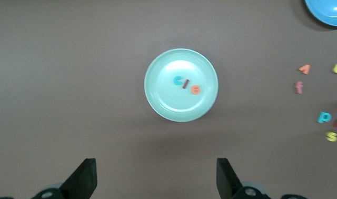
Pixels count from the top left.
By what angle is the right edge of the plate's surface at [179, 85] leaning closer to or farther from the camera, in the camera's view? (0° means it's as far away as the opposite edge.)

0 deg

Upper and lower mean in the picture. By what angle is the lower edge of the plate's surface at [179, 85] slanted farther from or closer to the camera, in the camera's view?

4 deg farther from the camera

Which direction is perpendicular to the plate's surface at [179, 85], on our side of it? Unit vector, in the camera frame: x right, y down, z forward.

x=-0.06, y=0.13, z=-0.99

